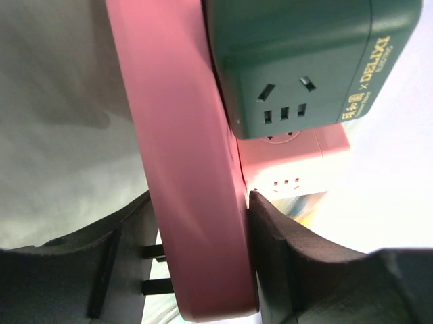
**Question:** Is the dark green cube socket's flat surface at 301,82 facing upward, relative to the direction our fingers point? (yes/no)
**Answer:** no

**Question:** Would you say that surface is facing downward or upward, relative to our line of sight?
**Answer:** down

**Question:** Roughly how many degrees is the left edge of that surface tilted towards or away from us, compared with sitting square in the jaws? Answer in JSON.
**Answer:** {"direction": "towards", "degrees": 5}

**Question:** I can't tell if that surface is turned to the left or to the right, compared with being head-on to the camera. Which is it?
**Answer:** right

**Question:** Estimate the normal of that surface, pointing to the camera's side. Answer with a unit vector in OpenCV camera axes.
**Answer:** [0.08, 0.88, -0.47]

